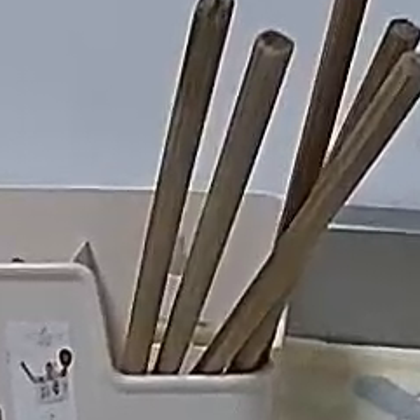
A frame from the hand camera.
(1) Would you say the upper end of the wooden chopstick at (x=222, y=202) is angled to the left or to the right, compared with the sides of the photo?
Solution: Right.
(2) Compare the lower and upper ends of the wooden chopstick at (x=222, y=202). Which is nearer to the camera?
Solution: Upper.
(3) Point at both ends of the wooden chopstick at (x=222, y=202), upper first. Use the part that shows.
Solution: (x=278, y=31) and (x=165, y=374)
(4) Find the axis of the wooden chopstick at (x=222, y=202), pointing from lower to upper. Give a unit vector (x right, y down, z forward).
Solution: [0.20, -0.63, -0.75]
